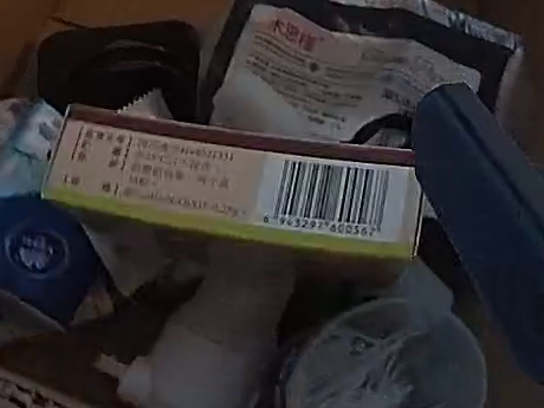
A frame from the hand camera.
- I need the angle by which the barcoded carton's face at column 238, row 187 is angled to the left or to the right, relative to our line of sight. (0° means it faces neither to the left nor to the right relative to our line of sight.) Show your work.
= Normal (right, down, forward): [-0.06, -0.19, -0.98]
Result: 6 degrees left.
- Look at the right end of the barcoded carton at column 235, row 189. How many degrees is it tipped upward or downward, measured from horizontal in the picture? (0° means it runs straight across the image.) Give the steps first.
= Ends: right column 422, row 209; left column 48, row 156
Result: 8 degrees down.
